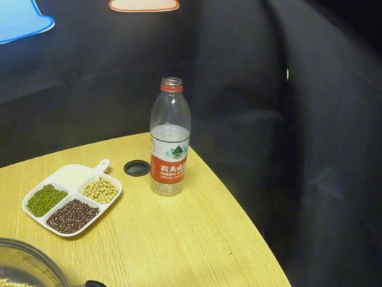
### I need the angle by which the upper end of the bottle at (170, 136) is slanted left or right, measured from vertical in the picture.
3° right.

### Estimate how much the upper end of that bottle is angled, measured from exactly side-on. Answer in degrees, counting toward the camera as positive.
16

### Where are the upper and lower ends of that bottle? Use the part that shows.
(171, 77) and (165, 195)

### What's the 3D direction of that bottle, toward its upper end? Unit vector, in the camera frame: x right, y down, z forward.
[0.11, -0.95, -0.28]

